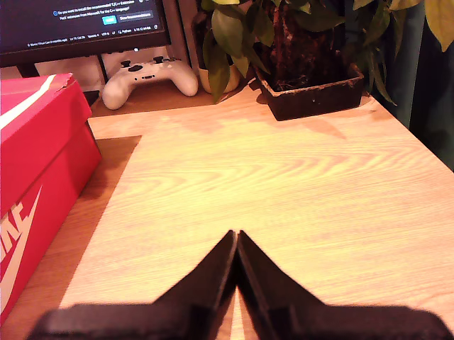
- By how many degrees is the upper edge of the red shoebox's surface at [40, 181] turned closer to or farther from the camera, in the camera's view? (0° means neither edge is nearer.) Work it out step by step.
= Normal (right, down, forward): [1.00, -0.02, -0.06]
Result: 1 degree farther
